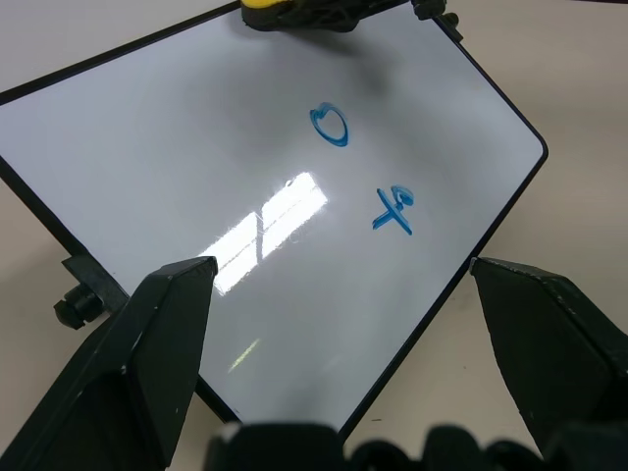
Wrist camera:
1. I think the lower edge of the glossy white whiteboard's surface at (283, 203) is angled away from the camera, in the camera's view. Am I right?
no
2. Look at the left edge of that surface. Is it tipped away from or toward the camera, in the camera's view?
toward
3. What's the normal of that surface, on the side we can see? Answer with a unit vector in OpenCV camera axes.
[0.45, -0.29, -0.84]
